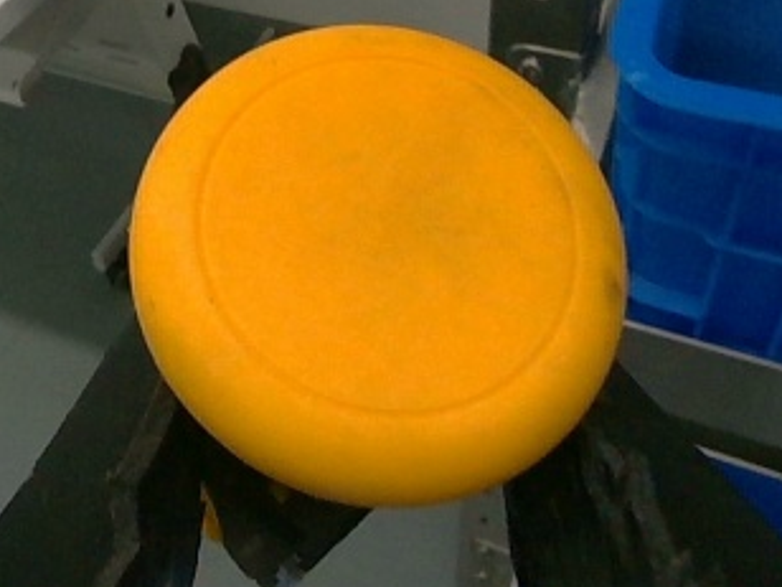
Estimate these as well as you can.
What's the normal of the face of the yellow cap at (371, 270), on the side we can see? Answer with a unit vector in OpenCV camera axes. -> x=0.19, y=-0.34, z=-0.92
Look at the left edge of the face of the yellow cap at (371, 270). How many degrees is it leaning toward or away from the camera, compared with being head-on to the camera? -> toward the camera by 10 deg
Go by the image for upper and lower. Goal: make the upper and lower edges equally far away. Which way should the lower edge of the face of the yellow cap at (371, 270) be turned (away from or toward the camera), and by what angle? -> turn it away from the camera by 22 deg
